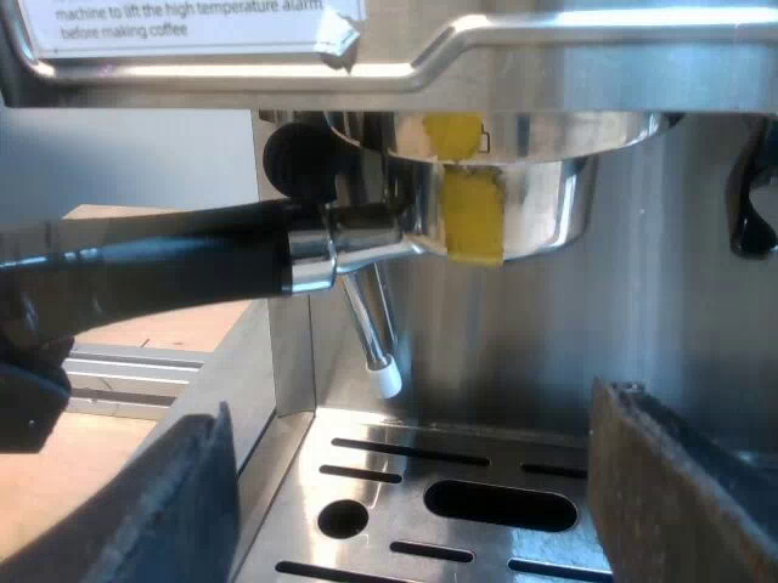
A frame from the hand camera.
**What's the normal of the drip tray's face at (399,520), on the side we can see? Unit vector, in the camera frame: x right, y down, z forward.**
[-0.06, -0.88, -0.48]

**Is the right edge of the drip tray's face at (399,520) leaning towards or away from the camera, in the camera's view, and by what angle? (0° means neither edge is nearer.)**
towards the camera by 4°

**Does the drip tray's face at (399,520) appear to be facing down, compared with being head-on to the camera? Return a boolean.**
false

